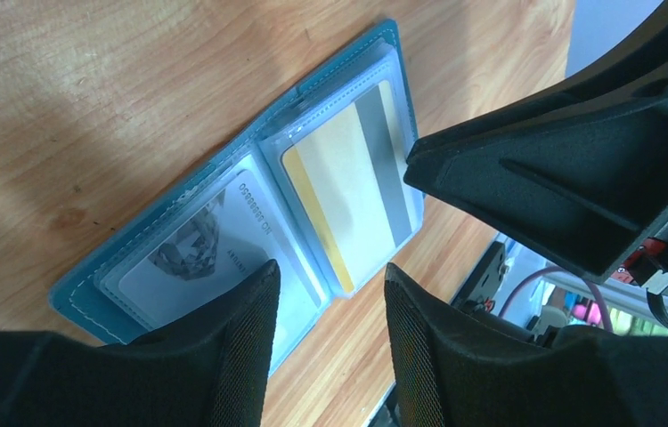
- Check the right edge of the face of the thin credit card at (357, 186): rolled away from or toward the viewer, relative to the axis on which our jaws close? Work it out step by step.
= Normal (right, down, forward): x=0.66, y=0.34, z=-0.67
Line between the fingertips: x=1.00, y=0.02, z=0.00
Result: away from the viewer
